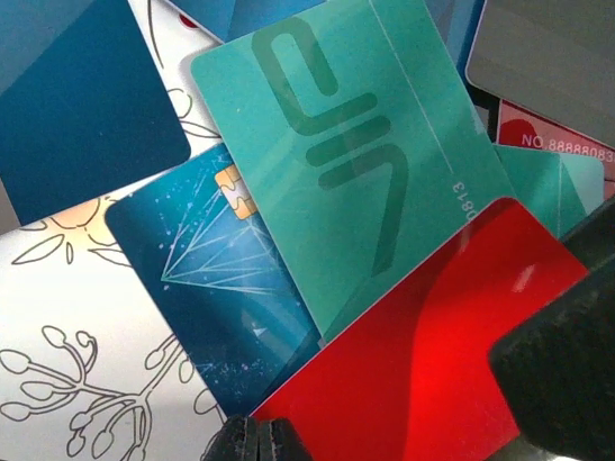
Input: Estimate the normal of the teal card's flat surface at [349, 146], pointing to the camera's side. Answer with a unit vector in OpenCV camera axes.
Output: (0.27, -0.11, -0.96)
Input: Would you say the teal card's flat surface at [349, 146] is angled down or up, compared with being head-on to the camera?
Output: up
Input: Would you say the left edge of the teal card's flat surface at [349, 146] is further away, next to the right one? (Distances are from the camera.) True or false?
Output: false
